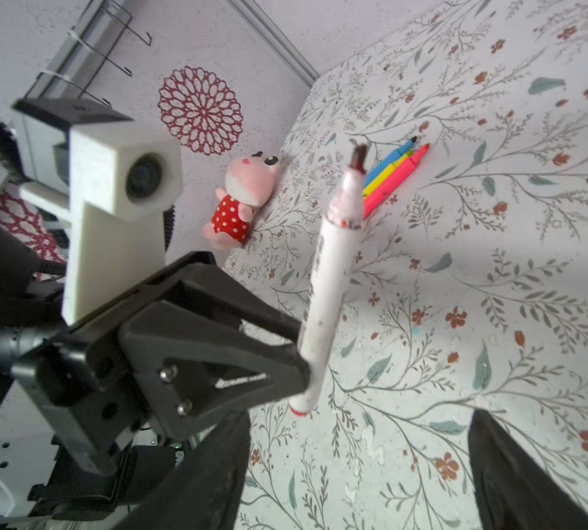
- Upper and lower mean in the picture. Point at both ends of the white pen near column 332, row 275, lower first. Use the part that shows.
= column 302, row 416 and column 359, row 143
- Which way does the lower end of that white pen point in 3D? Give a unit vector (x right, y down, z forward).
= [-0.12, 0.84, 0.53]
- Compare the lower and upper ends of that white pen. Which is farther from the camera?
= lower
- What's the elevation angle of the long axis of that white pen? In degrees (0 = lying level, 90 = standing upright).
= 30°
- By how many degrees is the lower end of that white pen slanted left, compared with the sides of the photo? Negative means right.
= 12
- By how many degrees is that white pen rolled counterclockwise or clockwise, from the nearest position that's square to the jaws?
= 13° clockwise
